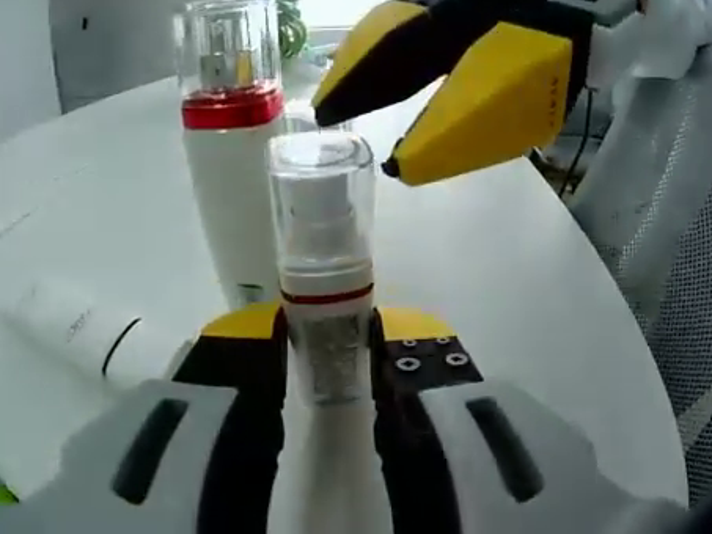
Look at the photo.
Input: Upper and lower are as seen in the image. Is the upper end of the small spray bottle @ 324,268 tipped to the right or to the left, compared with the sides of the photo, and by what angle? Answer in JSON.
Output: {"direction": "left", "degrees": 3}
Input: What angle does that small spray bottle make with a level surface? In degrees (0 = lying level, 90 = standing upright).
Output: 86°
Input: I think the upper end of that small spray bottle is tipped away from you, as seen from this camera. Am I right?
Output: no
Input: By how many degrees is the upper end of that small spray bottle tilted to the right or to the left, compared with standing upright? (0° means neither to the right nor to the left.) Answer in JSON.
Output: {"direction": "left", "degrees": 1}
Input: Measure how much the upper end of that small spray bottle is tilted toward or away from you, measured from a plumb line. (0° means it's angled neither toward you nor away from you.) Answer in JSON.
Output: {"direction": "away", "degrees": 4}
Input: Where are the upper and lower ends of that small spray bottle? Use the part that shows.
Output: 316,130 and 333,405
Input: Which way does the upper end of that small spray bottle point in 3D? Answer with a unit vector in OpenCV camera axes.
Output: x=0.00, y=-0.80, z=-0.60
